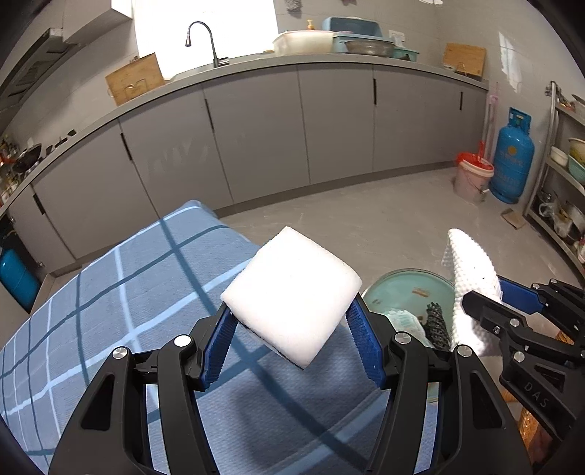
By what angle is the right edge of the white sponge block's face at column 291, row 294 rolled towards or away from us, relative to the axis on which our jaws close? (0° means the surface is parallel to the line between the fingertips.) Away by 3°.
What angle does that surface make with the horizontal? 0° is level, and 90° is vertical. 15°.
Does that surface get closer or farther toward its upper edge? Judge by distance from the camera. Farther.
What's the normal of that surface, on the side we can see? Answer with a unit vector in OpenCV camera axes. [0.07, -0.61, -0.79]
